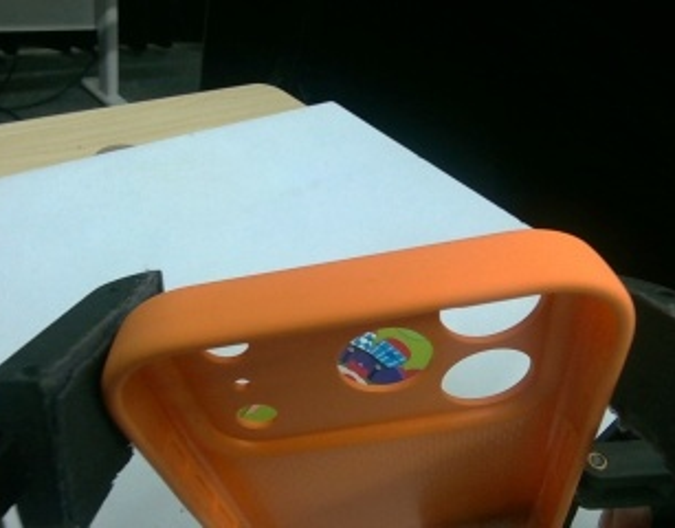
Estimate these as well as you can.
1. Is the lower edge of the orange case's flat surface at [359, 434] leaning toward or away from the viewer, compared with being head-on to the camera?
Away
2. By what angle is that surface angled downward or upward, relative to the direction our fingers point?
Down by 17 degrees
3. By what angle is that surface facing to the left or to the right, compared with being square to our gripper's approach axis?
Right by 2 degrees
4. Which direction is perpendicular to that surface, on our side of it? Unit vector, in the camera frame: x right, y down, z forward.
[0.03, 0.57, -0.82]
